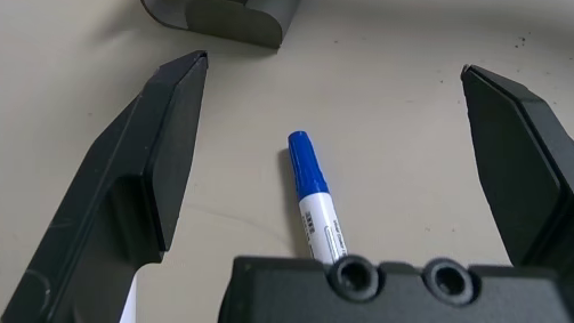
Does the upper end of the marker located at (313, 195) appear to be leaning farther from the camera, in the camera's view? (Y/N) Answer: Y
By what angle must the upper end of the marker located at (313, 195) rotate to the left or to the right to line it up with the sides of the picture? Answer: Turn it 15 deg right
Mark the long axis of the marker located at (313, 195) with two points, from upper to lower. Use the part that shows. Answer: (296, 132) and (331, 263)
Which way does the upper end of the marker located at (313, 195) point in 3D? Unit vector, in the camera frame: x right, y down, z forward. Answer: (-0.20, -0.82, 0.53)
